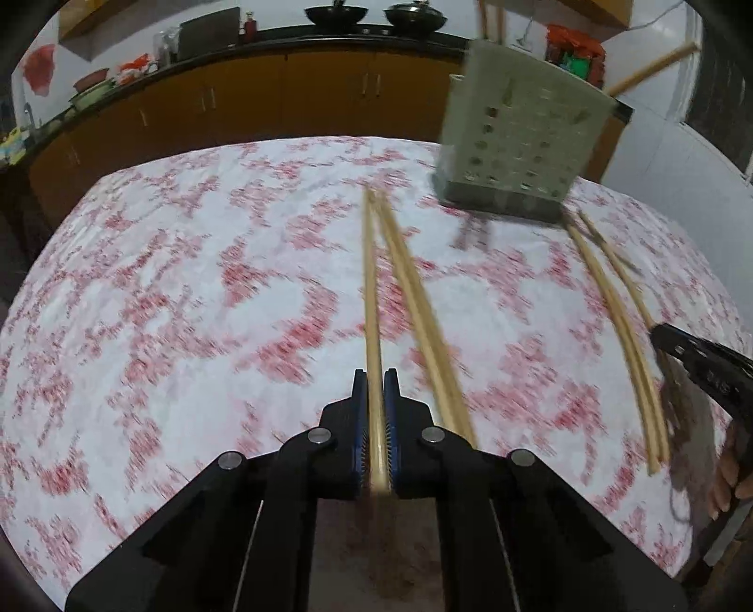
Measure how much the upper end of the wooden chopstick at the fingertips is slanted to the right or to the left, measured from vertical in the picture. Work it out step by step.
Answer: Ends: upper <366, 188>; lower <380, 495>
Result: Left by 3°.
